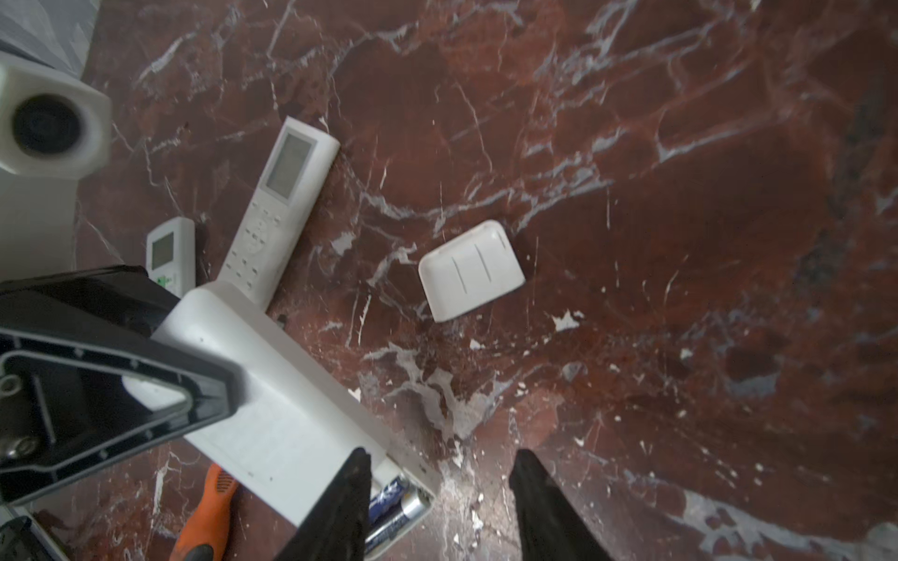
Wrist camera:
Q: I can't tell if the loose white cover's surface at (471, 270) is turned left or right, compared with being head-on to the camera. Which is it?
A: left
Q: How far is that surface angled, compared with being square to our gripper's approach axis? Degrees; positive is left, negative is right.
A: 18
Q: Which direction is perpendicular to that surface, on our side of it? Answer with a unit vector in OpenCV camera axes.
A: x=-0.24, y=0.06, z=-0.97
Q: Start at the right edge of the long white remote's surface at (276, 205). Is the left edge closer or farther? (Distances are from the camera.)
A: farther
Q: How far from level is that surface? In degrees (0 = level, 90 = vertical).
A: 1°
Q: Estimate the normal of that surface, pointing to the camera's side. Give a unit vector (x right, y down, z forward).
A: x=-0.35, y=-0.15, z=-0.92
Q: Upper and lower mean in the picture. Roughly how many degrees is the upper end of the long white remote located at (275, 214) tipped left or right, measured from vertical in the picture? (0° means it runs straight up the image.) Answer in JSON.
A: {"direction": "right", "degrees": 21}
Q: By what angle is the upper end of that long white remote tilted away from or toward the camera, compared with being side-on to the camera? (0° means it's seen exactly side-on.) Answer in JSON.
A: {"direction": "toward", "degrees": 3}
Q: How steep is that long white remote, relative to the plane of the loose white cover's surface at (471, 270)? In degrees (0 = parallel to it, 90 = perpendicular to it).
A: 8°
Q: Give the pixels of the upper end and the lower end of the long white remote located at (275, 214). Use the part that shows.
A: (310, 123) and (241, 304)
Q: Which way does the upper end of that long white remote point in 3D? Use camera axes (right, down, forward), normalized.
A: x=0.40, y=-0.92, z=-0.02
